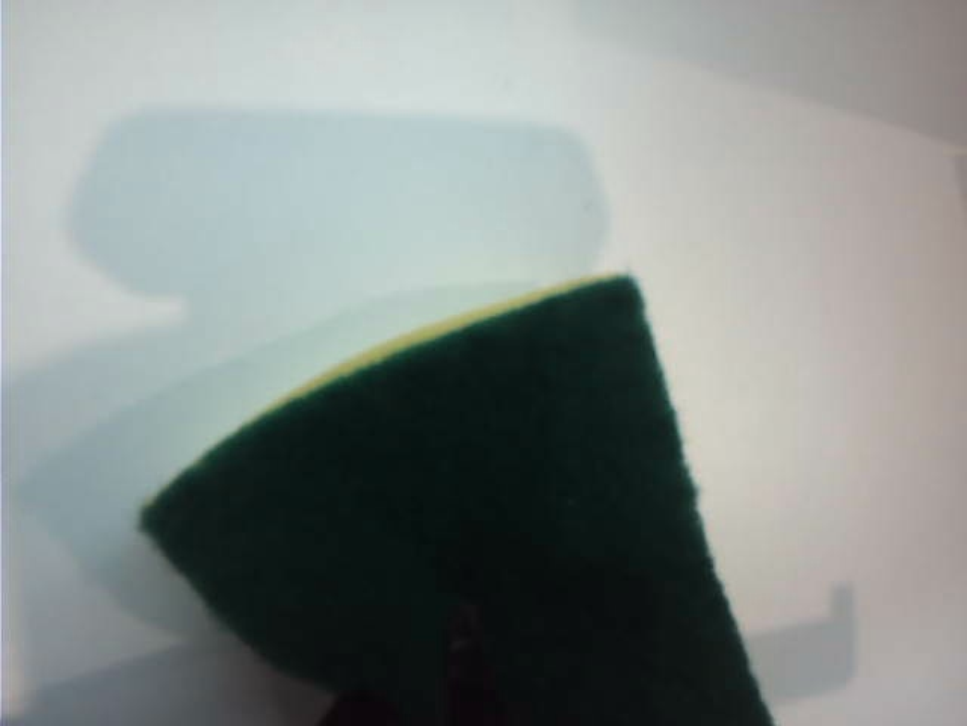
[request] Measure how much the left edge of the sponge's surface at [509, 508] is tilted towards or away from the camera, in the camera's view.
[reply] 26° towards the camera
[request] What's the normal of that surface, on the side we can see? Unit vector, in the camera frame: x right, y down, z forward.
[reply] [0.40, -0.06, -0.92]
